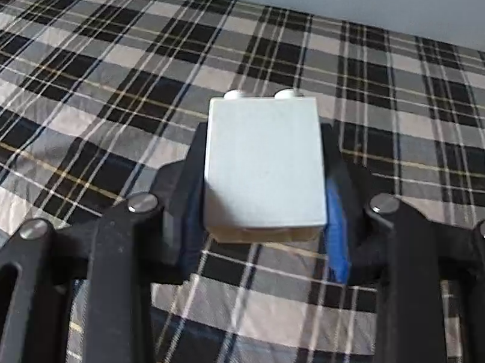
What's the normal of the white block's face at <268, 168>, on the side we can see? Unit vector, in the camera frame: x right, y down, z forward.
[-0.06, -0.36, -0.93]
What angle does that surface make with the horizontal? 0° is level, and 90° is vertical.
14 degrees
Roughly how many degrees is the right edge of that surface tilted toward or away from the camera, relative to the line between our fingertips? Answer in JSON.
{"direction": "toward", "degrees": 2}
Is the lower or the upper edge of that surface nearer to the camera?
Lower
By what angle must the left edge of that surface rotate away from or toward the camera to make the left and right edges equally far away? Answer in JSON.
{"turn": "none", "degrees": 0}
